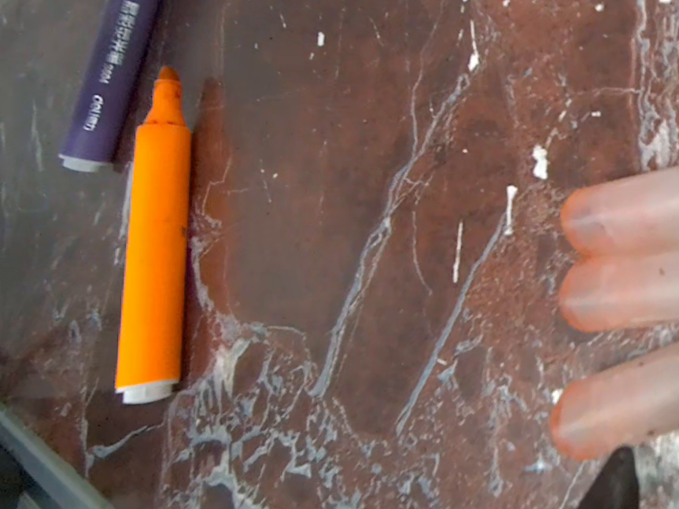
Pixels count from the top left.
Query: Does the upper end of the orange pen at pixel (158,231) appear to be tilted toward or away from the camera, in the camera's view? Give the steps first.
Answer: Ends: upper (168,67); lower (147,402)
Axis, lower to upper (right, down, forward): x=-0.05, y=-0.98, z=0.20
Result: away
